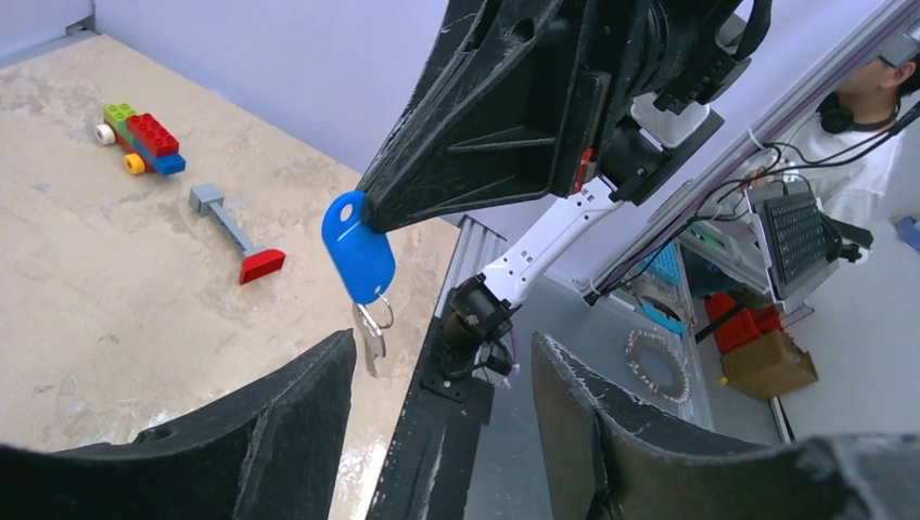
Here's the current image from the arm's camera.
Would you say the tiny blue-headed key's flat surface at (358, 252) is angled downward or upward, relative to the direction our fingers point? Upward.
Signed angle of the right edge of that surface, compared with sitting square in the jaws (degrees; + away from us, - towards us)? 37
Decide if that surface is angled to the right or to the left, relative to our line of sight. To the right.
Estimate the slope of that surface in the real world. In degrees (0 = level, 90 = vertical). 60 deg.
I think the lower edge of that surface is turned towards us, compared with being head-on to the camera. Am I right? No.
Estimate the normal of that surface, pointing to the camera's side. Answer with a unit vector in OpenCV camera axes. [0.60, 0.37, -0.71]
